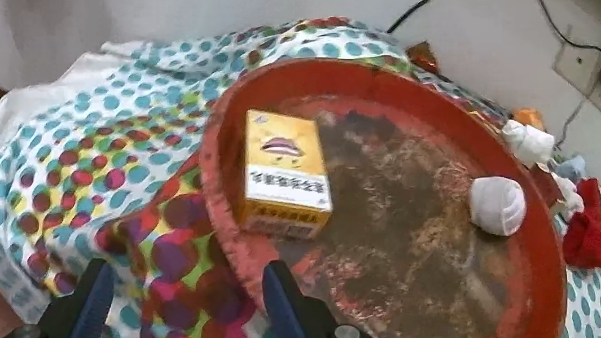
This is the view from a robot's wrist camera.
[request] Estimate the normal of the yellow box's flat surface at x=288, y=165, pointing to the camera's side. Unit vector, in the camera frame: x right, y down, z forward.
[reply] (0.30, -0.70, -0.65)
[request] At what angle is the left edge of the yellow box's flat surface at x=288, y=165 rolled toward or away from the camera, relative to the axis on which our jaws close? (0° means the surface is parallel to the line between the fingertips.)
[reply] Toward the camera by 4 degrees.
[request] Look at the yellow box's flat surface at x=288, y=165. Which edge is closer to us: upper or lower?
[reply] The lower edge.
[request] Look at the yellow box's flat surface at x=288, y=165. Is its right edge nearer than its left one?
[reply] No.
